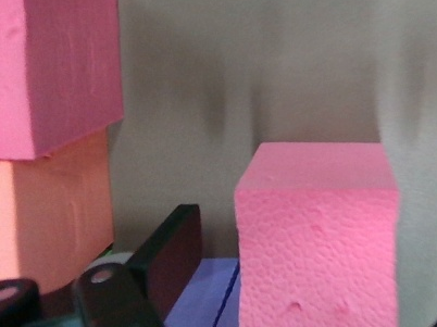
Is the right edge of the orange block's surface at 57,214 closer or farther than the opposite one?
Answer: farther
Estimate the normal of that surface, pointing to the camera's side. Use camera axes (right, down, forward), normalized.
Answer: x=0.96, y=0.06, z=-0.27
